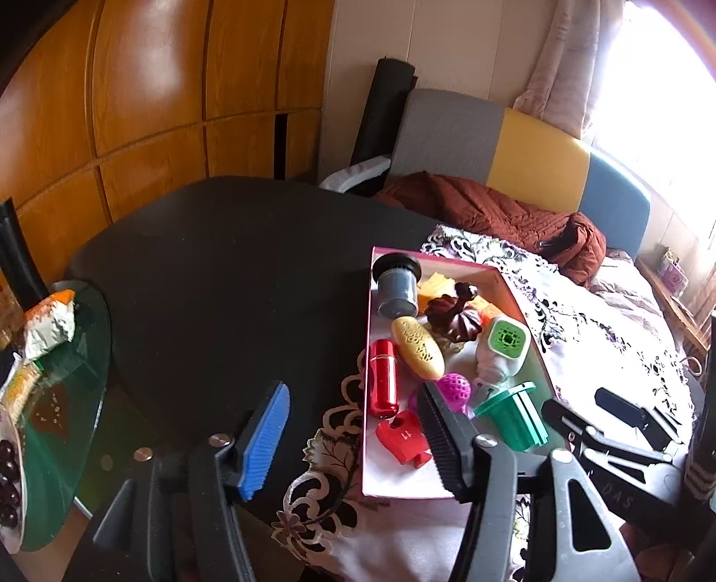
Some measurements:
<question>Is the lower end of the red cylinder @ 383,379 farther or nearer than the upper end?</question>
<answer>nearer</answer>
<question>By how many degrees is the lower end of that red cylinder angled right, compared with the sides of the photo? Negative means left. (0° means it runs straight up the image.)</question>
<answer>1</answer>
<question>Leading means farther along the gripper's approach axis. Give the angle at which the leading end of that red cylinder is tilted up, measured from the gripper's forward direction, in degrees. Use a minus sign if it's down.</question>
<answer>31</answer>
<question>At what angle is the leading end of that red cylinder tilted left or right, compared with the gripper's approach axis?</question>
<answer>right by 4 deg</answer>
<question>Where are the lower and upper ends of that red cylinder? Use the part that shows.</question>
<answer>383,418 and 382,339</answer>
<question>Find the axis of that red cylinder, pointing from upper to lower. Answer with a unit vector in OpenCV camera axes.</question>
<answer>x=-0.03, y=0.66, z=-0.75</answer>
